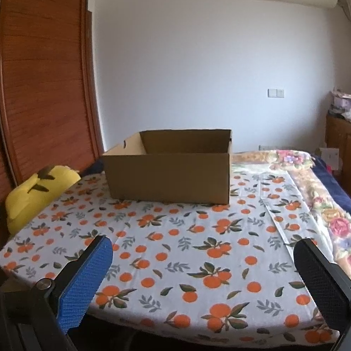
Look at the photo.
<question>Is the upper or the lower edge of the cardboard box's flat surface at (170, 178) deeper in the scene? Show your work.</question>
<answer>Normal (right, down, forward): [-0.24, 0.45, -0.86]
Result: Lower.</answer>
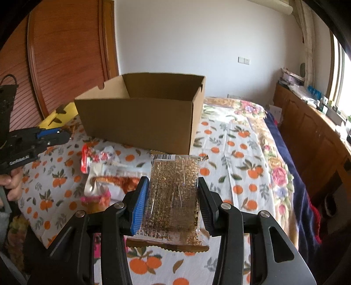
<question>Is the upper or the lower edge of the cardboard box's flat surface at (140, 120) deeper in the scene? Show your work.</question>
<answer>Normal (right, down, forward): [-0.27, 0.64, -0.72]
Result: Lower.</answer>
